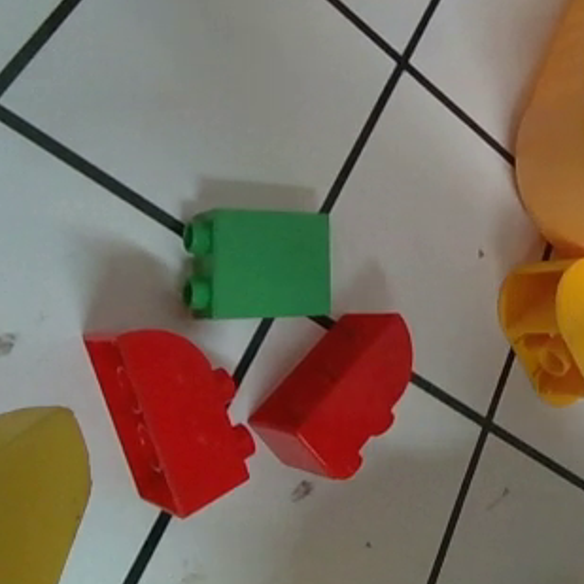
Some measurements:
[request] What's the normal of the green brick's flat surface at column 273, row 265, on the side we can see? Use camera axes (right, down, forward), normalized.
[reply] x=0.46, y=-0.03, z=-0.89
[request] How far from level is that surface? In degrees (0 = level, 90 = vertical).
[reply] 0°
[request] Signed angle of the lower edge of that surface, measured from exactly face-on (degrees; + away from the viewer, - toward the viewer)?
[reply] -3
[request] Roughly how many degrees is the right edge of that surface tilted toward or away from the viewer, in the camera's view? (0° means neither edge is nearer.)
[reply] away from the viewer by 26°
